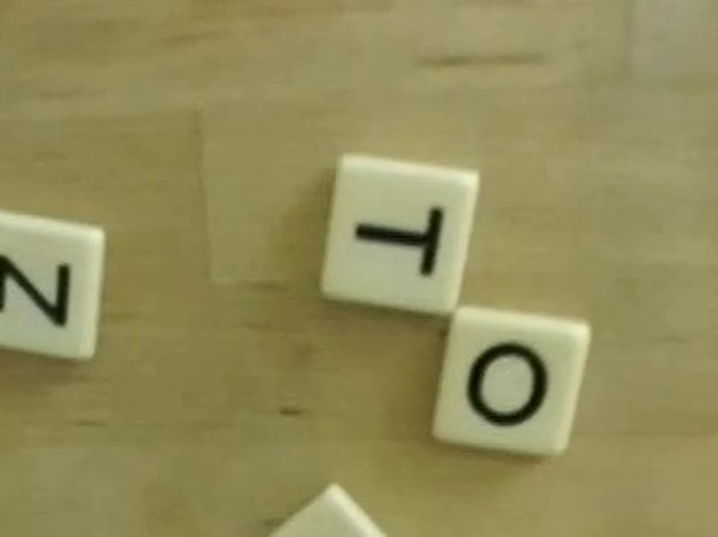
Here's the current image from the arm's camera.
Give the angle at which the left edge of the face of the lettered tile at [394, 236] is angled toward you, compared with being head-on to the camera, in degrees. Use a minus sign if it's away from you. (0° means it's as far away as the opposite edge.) -4
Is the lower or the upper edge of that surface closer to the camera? Upper.
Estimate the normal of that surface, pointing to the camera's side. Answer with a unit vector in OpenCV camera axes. x=-0.10, y=0.17, z=-0.98
